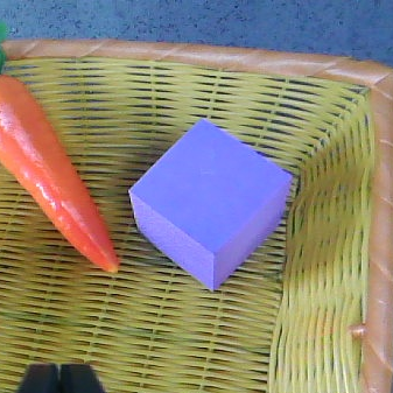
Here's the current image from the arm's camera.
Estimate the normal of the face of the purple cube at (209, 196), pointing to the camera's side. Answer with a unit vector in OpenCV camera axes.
[-0.01, -0.46, -0.89]
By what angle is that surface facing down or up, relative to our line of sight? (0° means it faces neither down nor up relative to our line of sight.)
Up by 27 degrees.
